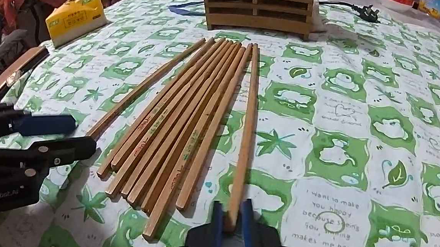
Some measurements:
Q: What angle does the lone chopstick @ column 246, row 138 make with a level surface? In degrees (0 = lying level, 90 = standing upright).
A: 0 degrees
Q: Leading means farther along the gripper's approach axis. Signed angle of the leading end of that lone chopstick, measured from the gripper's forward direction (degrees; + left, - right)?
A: -10
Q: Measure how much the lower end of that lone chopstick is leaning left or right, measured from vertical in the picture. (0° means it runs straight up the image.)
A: 8 degrees left
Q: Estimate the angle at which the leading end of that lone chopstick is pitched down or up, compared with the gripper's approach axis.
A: 36 degrees up
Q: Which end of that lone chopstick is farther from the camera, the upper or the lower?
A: Upper
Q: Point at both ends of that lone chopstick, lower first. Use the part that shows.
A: column 232, row 232 and column 259, row 44
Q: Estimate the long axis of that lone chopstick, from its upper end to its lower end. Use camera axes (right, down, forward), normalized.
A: (-0.18, 0.70, -0.69)
